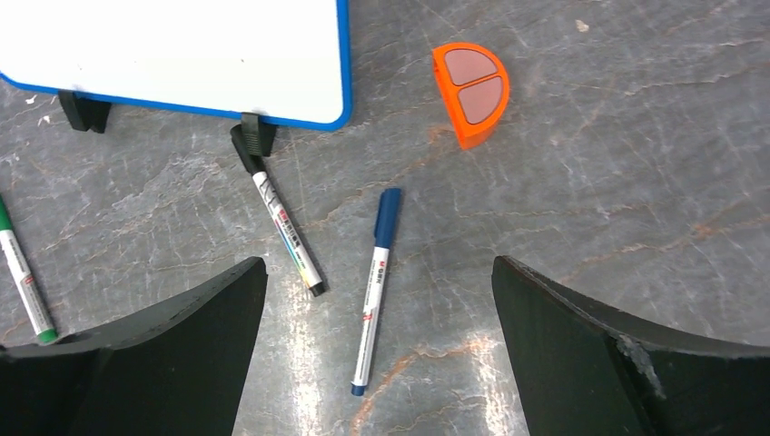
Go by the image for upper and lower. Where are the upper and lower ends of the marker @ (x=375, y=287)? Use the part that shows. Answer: (x=391, y=187) and (x=358, y=396)
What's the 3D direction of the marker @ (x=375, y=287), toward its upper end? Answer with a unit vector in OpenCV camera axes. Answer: (0.16, -0.99, 0.07)
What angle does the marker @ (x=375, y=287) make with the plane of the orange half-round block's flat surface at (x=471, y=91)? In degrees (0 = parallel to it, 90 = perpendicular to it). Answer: 1 deg
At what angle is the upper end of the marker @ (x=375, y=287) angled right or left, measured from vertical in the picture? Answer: 9 deg right
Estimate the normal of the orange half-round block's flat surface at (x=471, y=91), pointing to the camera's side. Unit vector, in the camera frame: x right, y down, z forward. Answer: (-0.14, -0.11, -0.98)
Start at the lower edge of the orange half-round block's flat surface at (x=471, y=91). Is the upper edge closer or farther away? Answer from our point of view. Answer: farther away
